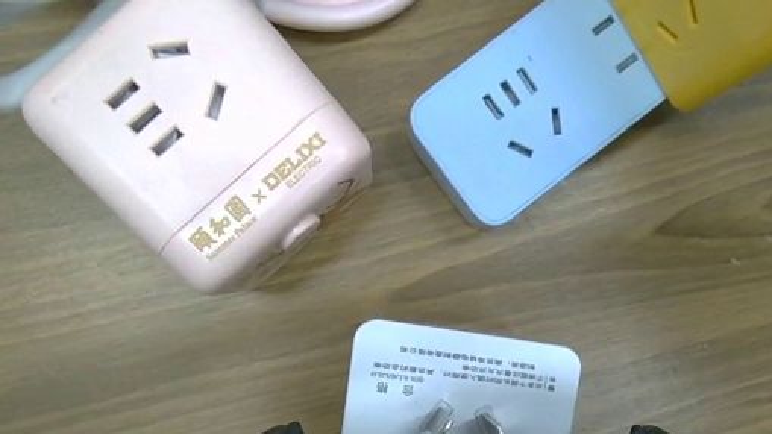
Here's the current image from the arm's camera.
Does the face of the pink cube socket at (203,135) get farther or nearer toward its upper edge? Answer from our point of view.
farther
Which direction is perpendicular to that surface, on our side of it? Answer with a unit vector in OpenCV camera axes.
(0.02, -0.11, -0.99)
